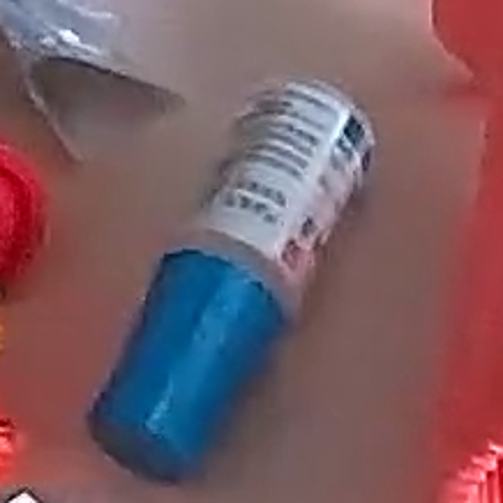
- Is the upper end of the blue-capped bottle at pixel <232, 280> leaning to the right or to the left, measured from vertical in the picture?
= Right
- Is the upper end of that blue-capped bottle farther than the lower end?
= Yes
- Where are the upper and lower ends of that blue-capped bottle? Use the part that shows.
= <329, 85> and <134, 475>
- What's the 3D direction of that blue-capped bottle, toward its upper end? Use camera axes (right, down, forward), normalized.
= (0.40, -0.81, 0.43)
